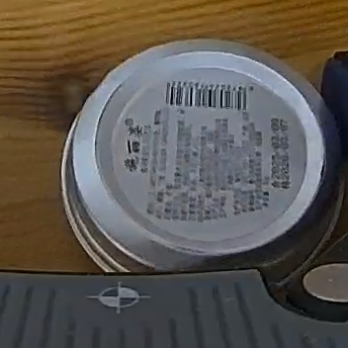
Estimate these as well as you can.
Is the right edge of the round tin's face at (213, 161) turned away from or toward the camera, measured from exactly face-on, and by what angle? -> away by 6 degrees
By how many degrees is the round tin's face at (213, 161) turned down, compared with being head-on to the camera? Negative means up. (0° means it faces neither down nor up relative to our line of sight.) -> -16
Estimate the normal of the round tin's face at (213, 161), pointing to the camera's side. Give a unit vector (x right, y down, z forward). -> [0.05, -0.26, -0.96]
